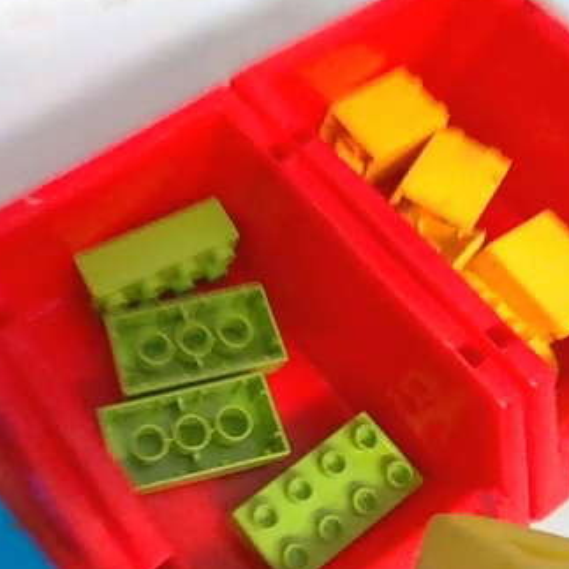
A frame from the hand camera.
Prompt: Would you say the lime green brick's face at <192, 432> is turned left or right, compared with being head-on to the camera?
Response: right

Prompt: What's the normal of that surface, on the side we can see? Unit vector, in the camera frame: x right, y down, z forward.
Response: [0.28, -0.29, -0.91]

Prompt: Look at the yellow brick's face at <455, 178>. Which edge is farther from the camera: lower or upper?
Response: upper

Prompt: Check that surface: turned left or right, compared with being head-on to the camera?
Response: right

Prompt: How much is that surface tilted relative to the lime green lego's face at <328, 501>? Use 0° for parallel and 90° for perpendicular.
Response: 1 degree

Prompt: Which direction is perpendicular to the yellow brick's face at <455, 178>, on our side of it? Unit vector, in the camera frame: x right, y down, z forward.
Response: [0.28, -0.40, -0.87]

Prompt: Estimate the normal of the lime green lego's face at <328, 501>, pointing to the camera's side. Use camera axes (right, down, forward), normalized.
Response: [0.26, -0.41, -0.87]

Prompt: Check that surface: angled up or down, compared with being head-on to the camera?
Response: up

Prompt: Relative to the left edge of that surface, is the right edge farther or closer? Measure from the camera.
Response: farther

